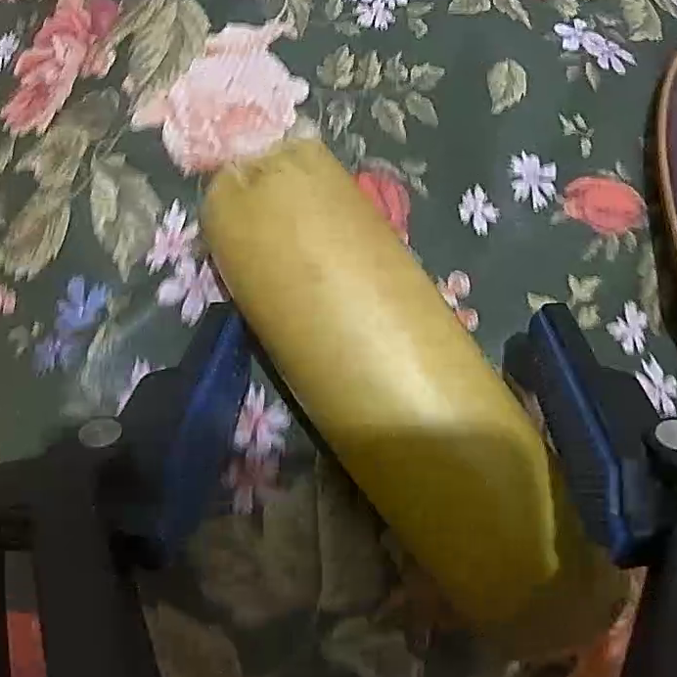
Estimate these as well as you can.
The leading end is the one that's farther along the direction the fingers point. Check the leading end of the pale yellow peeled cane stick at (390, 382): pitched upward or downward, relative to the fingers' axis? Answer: upward
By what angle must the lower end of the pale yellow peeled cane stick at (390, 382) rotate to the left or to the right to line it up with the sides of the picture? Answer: turn it to the left by 32°
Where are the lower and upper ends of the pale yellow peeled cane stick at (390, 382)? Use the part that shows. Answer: (537, 600) and (254, 151)
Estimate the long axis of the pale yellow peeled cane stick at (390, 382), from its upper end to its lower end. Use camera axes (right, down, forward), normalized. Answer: (0.50, 0.86, -0.13)
